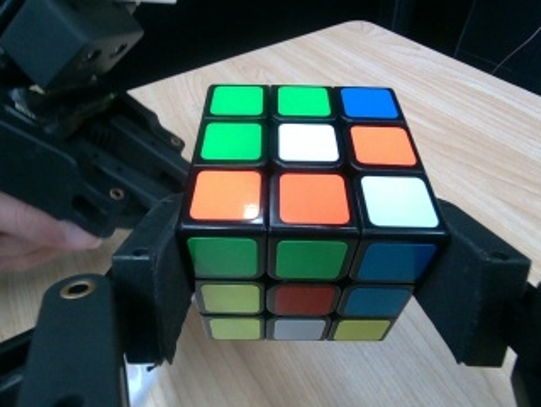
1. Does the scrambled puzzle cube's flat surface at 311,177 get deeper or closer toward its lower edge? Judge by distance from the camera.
Closer
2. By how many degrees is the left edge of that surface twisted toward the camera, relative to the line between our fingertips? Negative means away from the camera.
-1
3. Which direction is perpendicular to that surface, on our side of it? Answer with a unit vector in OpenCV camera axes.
[0.01, -0.65, -0.76]
